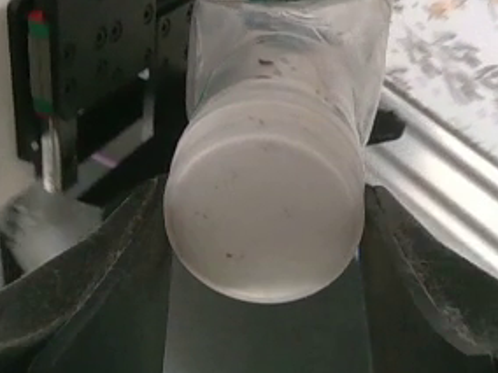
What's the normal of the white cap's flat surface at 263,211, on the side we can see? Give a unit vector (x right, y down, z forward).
(-0.05, 0.39, -0.92)
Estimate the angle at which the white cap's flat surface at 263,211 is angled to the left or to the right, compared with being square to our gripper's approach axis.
1° left
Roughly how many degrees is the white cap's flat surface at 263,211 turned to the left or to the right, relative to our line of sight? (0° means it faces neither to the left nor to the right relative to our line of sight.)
2° left
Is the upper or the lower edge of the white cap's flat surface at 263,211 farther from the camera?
Lower
